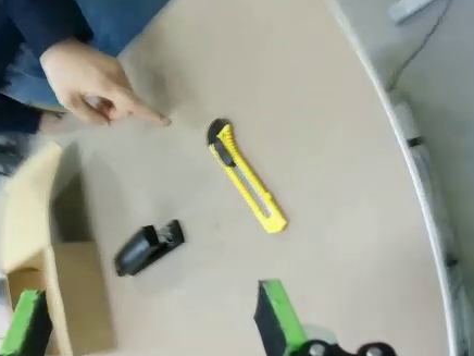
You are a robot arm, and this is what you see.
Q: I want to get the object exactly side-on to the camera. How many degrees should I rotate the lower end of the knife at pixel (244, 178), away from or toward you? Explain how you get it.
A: Ends: lower (280, 232); upper (208, 124)
Axis, upper to lower (right, down, forward): x=0.52, y=0.77, z=-0.37
Result: Turn it 21° away from me.
